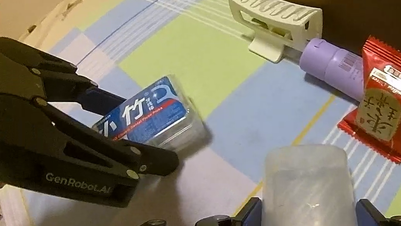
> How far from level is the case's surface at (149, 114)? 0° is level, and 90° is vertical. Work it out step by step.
Normal (right, down, forward): x=-0.33, y=-0.58, z=-0.75
Up: x=-0.33, y=-0.59, z=-0.74
Result: 1 degree
